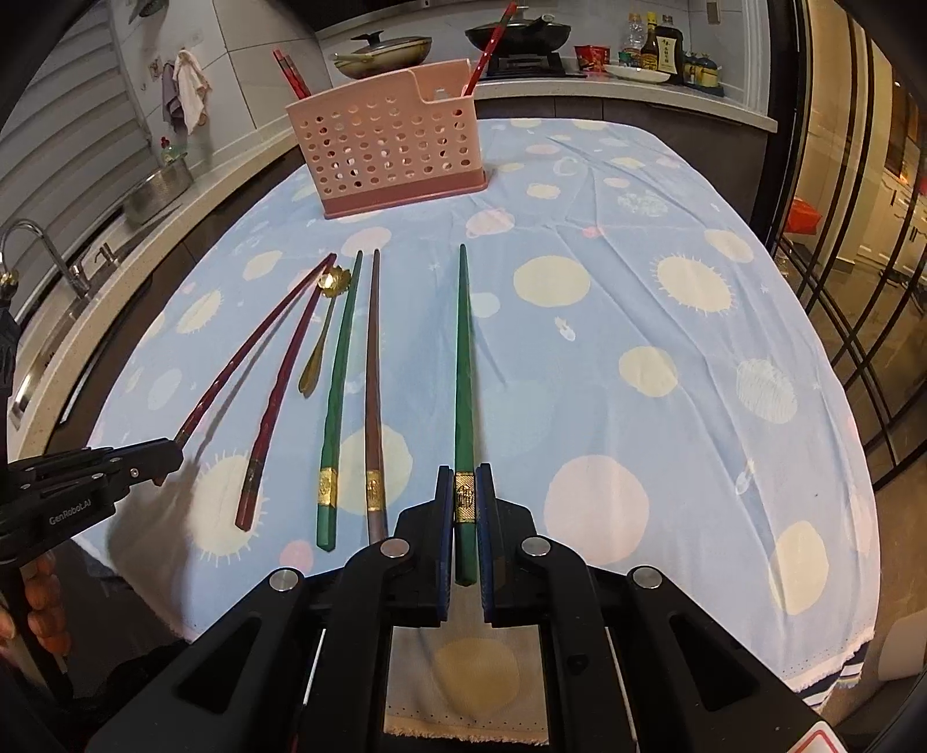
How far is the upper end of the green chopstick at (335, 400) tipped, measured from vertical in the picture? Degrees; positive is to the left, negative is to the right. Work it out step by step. Ends: upper (360, 251); lower (326, 551)
Result: -6
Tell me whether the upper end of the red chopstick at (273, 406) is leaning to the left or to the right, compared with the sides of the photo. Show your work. Ends: upper (319, 286); lower (241, 530)
Result: To the right.
